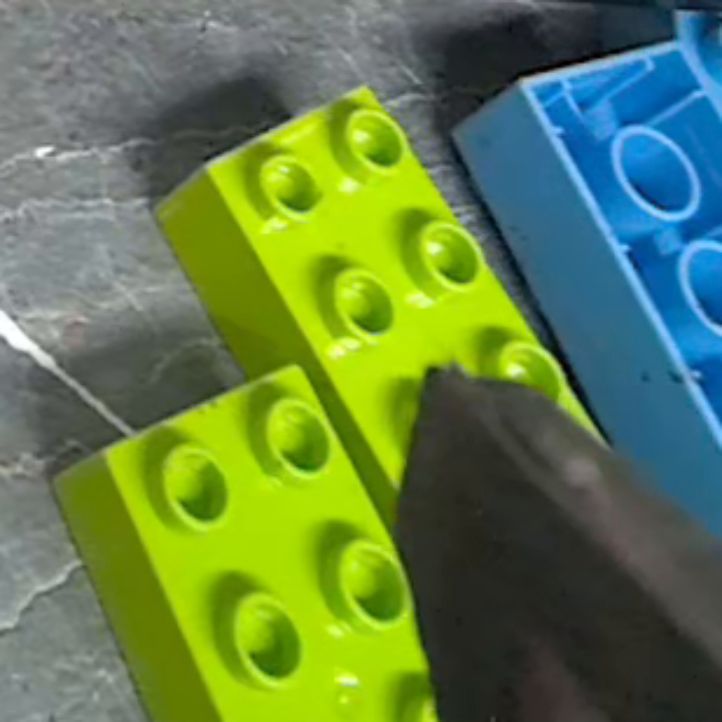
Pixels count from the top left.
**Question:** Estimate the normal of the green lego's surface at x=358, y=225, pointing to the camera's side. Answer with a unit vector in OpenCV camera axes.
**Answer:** x=0.48, y=-0.34, z=-0.81

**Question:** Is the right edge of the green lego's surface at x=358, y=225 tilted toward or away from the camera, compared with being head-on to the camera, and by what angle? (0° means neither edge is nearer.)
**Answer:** away by 31°

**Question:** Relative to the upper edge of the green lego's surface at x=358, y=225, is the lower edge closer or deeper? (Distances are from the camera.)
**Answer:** closer

